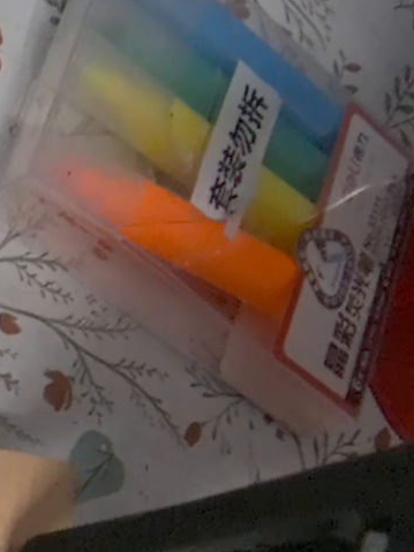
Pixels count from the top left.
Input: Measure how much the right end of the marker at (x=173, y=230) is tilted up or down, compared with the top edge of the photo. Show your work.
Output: Ends: right (x=299, y=299); left (x=59, y=166)
Result: down by 29 degrees
